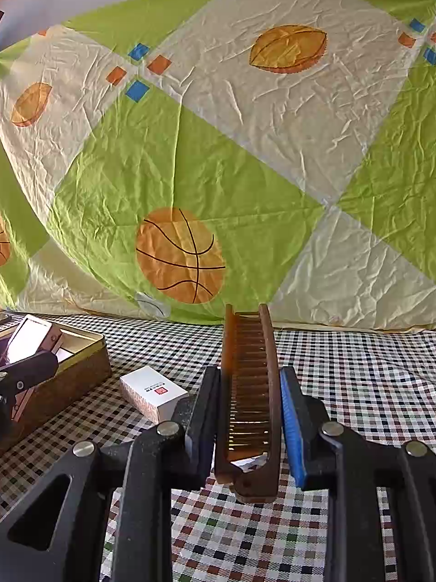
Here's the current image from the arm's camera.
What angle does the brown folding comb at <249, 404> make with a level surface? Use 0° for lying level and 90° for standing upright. 26°.
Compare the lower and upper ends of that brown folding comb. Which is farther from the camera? The upper end.
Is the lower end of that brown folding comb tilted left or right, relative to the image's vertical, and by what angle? 1° right.
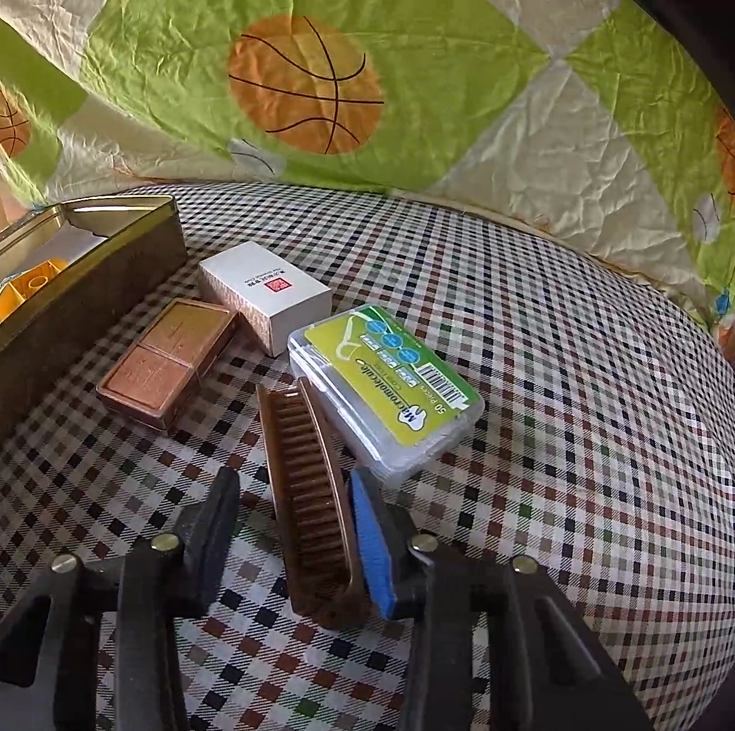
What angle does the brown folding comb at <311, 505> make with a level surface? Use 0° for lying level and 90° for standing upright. 1°.
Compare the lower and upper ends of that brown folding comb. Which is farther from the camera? The upper end.
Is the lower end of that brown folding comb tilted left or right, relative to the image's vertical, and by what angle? 12° right.
